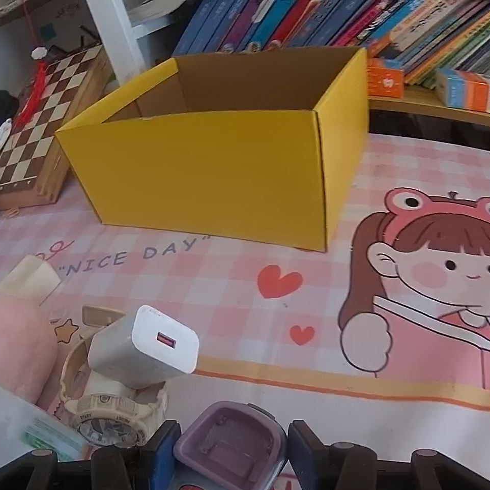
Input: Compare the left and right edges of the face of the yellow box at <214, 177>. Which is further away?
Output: Left
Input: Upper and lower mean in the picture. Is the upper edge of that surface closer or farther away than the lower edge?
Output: Closer
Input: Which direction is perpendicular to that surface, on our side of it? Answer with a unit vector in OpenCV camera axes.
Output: (-0.37, 0.68, -0.64)
